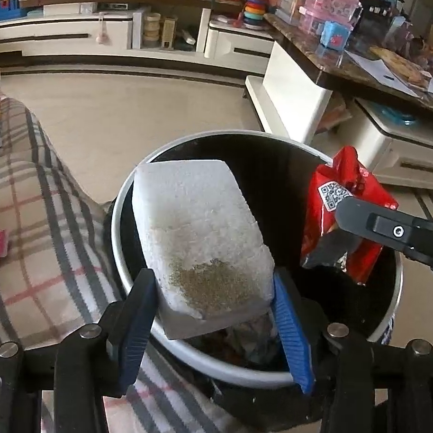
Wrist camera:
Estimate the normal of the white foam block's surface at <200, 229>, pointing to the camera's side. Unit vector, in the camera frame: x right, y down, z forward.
[0.27, -0.62, -0.74]
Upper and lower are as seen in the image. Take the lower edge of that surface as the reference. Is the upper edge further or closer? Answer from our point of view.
further
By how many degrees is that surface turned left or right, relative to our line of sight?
right by 16°
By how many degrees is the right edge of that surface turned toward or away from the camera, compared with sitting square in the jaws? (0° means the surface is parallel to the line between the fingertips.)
away by 14°
